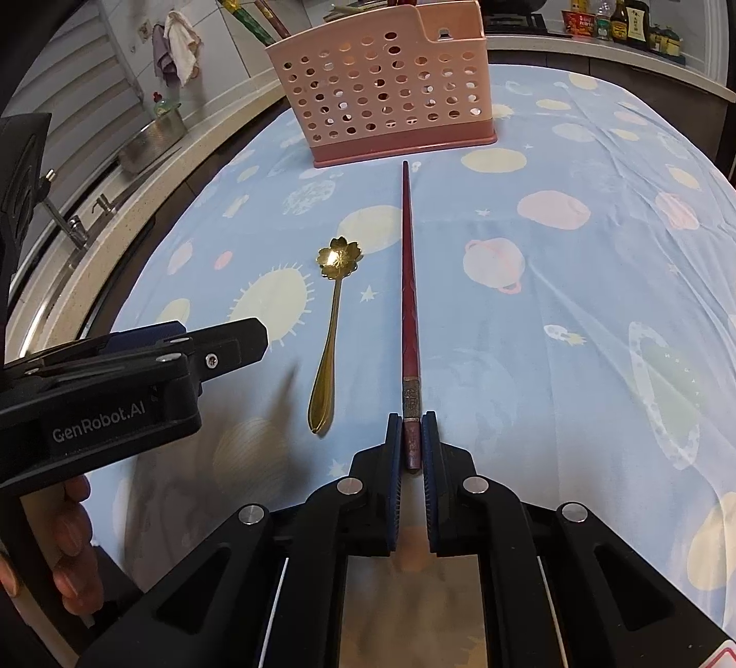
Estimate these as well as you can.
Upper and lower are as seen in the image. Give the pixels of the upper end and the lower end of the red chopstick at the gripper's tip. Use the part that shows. [405, 161] and [414, 474]
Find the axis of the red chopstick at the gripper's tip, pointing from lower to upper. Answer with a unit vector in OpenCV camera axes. [0.05, -0.84, 0.54]
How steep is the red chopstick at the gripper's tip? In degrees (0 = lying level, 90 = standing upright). 0°
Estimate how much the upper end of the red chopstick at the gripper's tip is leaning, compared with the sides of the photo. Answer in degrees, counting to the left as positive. 2
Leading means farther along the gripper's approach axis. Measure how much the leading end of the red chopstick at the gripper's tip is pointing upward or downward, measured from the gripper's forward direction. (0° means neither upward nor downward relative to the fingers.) up by 44°
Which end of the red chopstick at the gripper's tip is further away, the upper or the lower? upper
